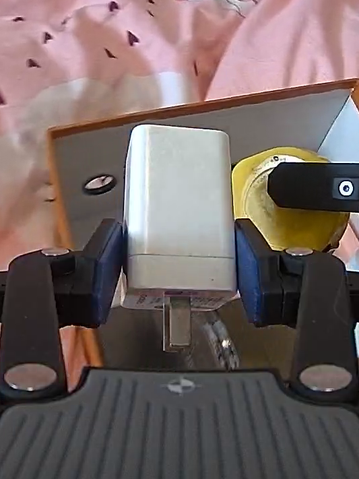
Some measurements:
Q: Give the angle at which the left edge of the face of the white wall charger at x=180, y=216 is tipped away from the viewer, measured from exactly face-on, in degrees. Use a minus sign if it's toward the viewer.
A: -8
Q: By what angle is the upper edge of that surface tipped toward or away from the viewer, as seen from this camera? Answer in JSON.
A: {"direction": "away", "degrees": 23}
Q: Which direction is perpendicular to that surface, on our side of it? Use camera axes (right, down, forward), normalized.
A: x=0.12, y=-0.35, z=-0.93
